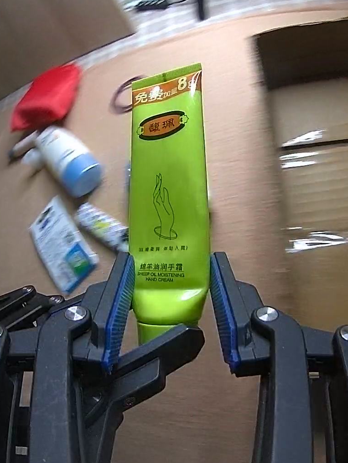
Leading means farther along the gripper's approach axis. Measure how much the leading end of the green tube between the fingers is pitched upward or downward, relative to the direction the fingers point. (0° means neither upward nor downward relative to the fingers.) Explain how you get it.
Ends: upper <168, 63>; lower <170, 343>
Axis, lower to upper (right, down, forward): x=-0.01, y=-0.99, z=0.10
Fingers: x=-0.01, y=-0.40, z=0.92
Result: 60° upward

